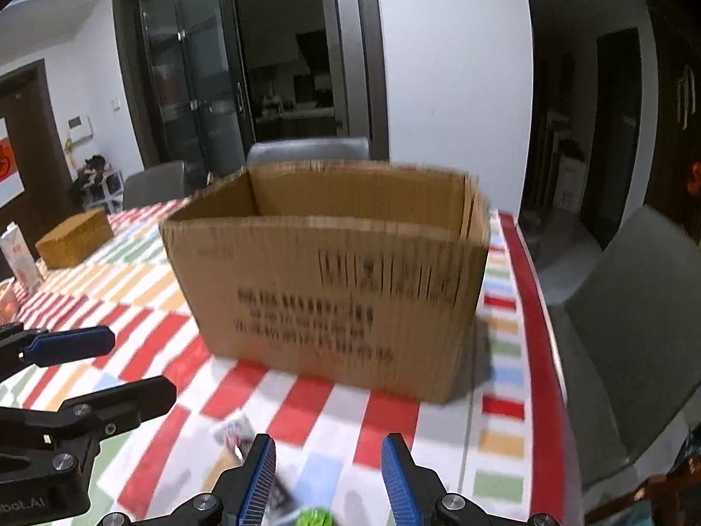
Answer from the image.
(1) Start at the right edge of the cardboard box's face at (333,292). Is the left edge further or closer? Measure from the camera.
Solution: Further
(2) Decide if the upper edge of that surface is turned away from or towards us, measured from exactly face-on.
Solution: Towards
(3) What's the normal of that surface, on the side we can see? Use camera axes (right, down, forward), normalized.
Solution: (-0.29, 0.52, -0.80)
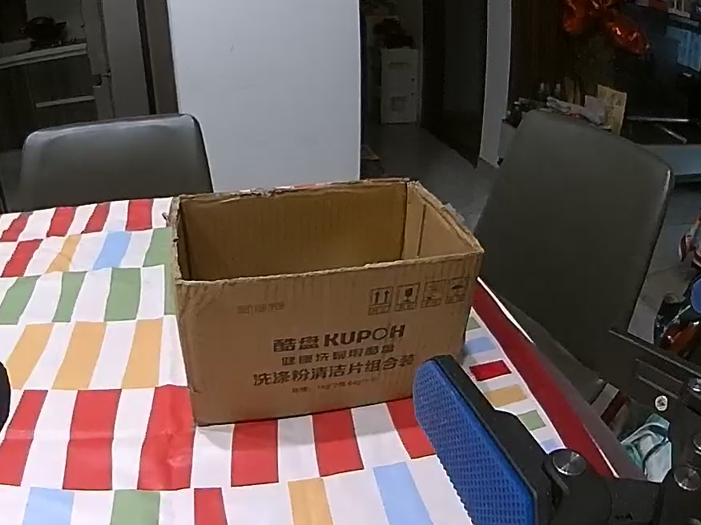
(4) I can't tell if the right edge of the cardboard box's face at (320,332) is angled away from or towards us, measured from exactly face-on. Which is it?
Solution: Away
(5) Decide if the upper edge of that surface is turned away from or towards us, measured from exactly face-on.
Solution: Towards
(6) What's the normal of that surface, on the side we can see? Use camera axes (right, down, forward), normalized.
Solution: (0.27, 0.54, -0.80)
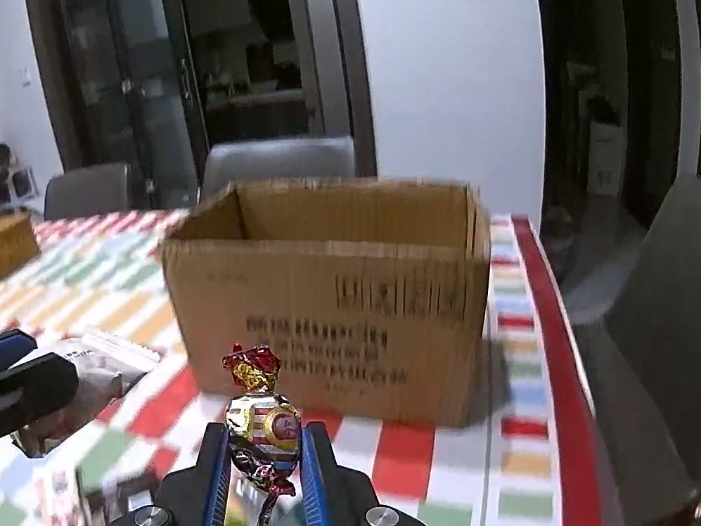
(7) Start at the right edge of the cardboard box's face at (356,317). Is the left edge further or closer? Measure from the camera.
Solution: Further
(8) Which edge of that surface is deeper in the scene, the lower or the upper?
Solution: Lower
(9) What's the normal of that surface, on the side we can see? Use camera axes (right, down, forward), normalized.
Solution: (-0.22, 0.46, -0.86)
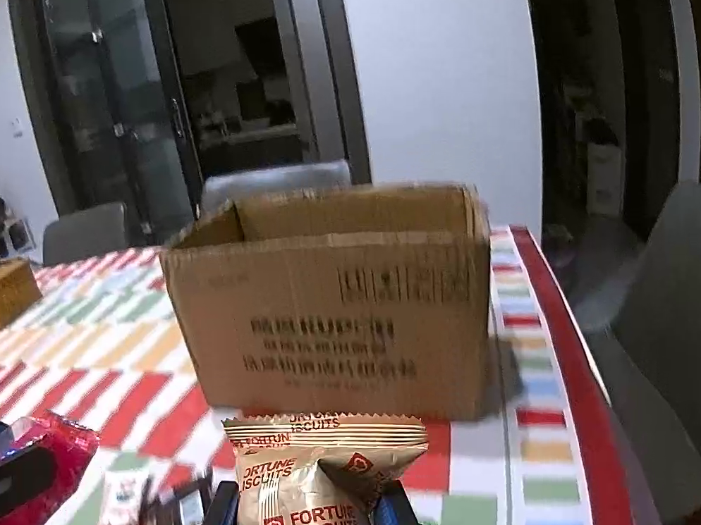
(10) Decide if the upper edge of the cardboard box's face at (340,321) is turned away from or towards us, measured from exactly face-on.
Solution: Towards
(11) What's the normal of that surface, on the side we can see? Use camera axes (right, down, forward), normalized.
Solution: (-0.19, 0.41, -0.89)
